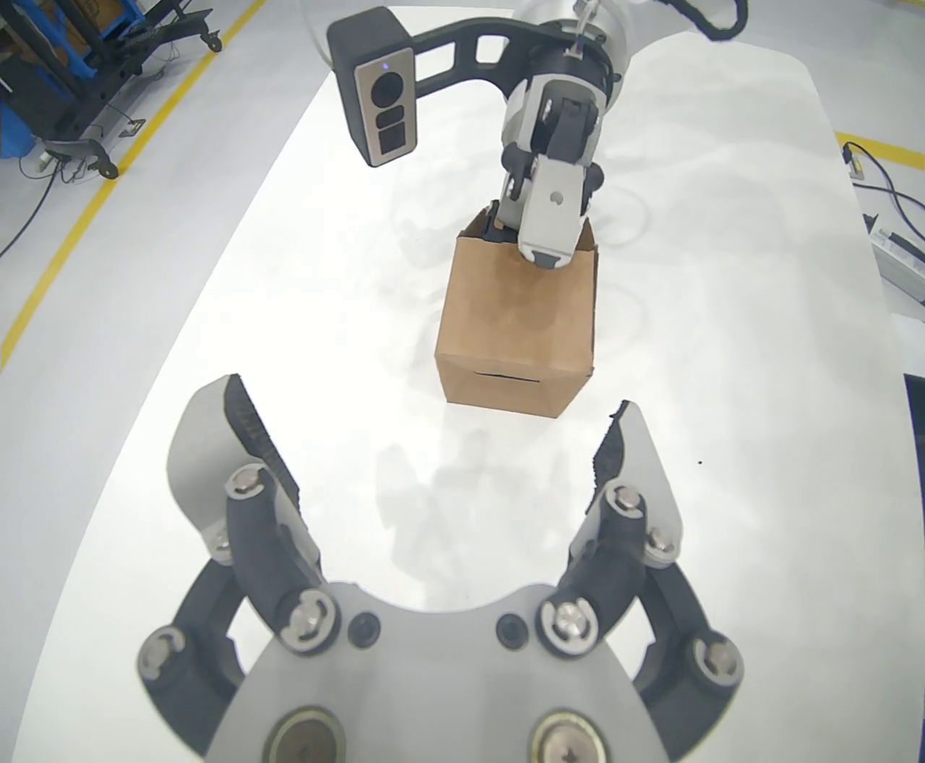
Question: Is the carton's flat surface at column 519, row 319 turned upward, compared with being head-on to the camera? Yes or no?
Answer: Yes.

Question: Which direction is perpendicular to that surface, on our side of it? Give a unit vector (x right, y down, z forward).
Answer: x=-0.03, y=-0.32, z=-0.95

